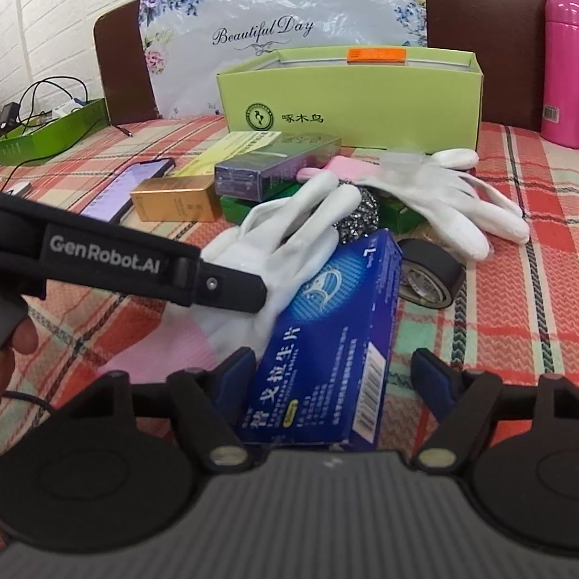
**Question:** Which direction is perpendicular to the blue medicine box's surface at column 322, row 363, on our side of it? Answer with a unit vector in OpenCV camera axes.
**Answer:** (-0.47, -0.68, -0.57)

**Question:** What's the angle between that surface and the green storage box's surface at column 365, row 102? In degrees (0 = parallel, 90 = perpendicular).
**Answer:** 88°

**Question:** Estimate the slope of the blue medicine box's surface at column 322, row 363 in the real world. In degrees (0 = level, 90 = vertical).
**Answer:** 20°

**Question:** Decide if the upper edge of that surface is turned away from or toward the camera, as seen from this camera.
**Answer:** Away

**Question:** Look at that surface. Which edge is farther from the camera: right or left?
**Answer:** Left

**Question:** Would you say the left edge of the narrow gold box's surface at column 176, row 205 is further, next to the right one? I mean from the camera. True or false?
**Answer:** True

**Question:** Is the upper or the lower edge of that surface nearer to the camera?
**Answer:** Upper

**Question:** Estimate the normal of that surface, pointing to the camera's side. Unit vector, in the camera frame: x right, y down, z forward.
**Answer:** (-0.28, 0.66, -0.70)

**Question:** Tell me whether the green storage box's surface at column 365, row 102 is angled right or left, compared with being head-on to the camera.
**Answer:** Left

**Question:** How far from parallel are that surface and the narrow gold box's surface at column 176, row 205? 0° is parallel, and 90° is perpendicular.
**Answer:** 10°

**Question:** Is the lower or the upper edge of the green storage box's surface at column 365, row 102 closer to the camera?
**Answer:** Upper

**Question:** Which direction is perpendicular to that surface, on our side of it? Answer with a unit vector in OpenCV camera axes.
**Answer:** (-0.38, 0.71, -0.59)

